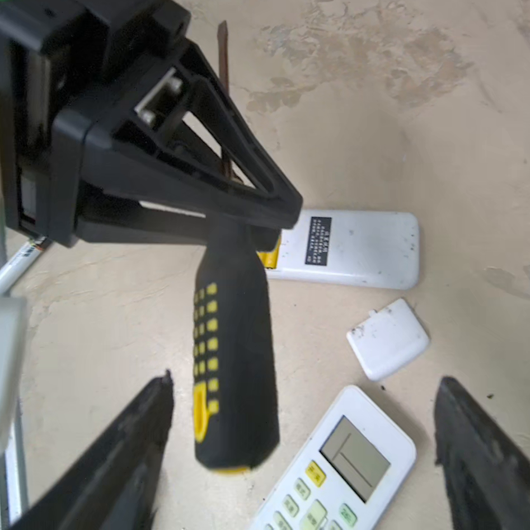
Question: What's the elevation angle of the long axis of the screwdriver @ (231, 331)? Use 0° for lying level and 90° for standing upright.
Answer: 1°.

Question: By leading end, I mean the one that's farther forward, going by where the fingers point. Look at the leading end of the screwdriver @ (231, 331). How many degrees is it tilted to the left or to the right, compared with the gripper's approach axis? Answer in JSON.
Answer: {"direction": "left", "degrees": 8}

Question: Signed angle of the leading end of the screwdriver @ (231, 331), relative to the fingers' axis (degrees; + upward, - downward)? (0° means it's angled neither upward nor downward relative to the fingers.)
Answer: 34

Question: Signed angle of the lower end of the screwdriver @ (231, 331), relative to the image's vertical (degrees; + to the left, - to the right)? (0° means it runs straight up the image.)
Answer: -2

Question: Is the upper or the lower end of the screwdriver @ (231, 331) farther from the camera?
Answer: Upper.

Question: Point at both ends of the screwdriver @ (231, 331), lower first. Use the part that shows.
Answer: (236, 471) and (228, 214)

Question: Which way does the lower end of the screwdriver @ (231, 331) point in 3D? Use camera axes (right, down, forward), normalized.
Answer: (0.09, 0.94, -0.33)

